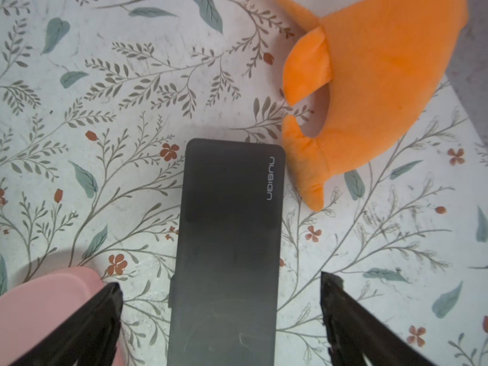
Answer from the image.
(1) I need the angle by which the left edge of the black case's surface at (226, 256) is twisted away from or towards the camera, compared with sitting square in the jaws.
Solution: 0°
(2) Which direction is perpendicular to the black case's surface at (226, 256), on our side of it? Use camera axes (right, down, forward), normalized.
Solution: (0.11, -0.03, -0.99)
